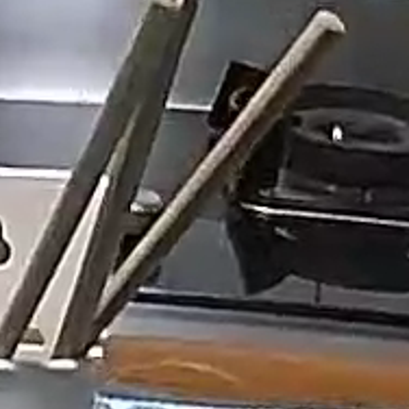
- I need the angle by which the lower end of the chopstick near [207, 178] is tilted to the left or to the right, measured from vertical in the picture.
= 38 degrees to the left
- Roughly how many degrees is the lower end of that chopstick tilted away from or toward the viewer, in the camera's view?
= 29 degrees away from the viewer
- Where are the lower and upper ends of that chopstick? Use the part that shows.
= [76, 342] and [335, 13]
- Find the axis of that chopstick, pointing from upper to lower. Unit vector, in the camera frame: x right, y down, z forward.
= (-0.55, 0.67, 0.49)
